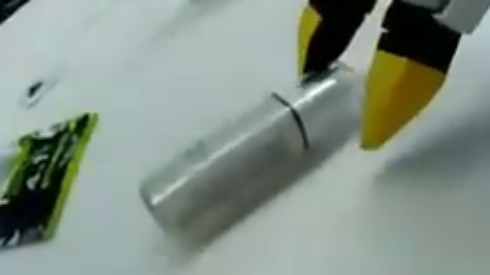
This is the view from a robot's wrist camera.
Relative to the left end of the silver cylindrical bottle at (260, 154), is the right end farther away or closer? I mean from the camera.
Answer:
farther away
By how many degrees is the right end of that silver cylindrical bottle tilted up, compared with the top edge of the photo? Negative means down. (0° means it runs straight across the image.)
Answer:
35
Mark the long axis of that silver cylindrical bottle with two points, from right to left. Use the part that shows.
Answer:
(362, 86) and (161, 227)
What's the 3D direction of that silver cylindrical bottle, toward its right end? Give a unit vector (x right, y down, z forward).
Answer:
[0.81, -0.56, 0.15]
